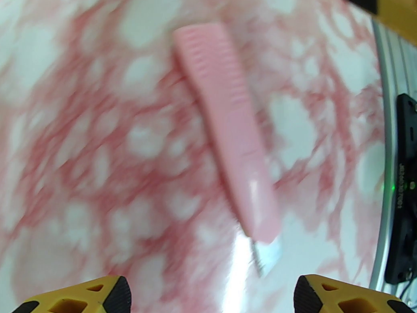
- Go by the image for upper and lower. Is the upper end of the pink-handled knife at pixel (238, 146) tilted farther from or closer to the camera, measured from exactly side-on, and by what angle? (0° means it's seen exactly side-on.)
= Closer by 2 degrees.
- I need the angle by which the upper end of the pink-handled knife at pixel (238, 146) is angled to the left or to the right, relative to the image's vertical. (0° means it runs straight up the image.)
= Left by 18 degrees.
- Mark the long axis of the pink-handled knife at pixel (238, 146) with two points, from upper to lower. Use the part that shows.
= (196, 22) and (275, 271)
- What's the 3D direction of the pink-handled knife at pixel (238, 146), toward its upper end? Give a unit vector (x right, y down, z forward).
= (-0.31, -0.95, -0.02)
